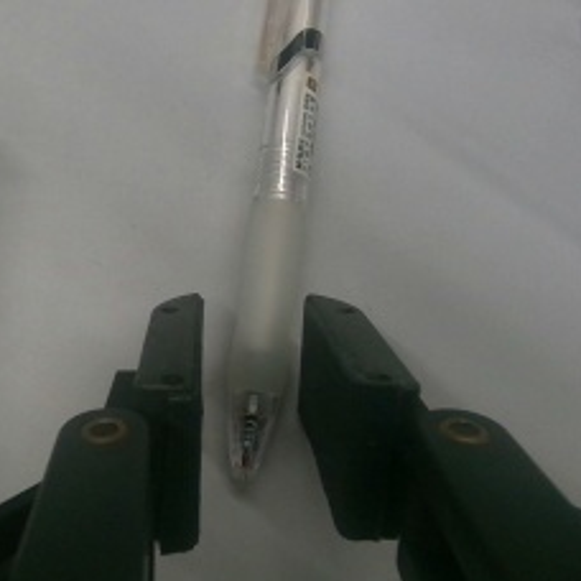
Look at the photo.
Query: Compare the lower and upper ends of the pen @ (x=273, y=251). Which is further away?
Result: the upper end
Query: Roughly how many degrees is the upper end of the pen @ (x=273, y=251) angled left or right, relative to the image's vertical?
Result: 7° right
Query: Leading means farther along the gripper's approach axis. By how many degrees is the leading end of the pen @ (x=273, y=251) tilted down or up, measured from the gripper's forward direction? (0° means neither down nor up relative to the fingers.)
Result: 58° up
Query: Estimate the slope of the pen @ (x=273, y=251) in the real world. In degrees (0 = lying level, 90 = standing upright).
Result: 1°
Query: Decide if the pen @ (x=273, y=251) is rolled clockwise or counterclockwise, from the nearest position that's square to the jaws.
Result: clockwise
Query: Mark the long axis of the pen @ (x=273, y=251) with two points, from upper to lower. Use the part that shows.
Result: (x=305, y=0) and (x=243, y=480)
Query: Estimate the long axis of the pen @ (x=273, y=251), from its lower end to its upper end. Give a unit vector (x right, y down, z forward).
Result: (0.11, -0.95, 0.29)
